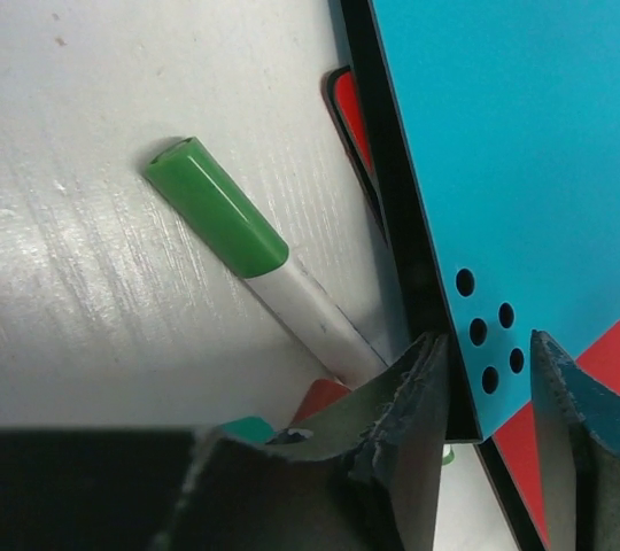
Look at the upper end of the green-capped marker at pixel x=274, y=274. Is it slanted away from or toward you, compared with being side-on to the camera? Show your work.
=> Ends: upper x=164, y=151; lower x=370, y=381
Axis, lower to upper (right, down, forward): x=-0.55, y=-0.70, z=-0.46
Result: Toward.
